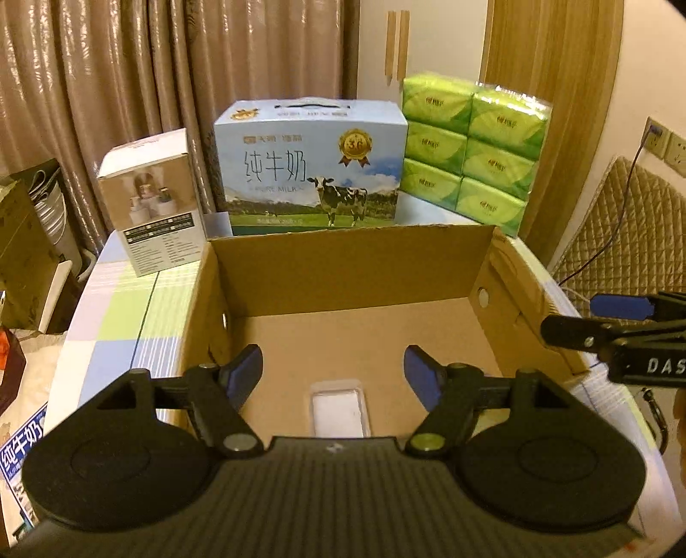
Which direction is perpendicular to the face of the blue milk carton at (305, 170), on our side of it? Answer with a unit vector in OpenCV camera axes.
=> [0.02, 0.69, -0.72]
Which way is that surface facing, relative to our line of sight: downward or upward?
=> Downward
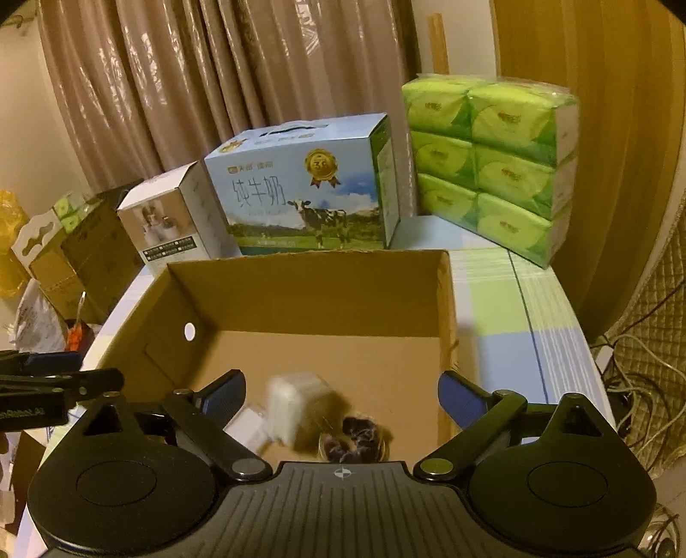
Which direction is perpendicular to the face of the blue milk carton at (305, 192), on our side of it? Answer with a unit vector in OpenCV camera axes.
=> [-0.30, 0.65, -0.70]
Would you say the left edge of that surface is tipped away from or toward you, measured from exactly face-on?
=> Away from me
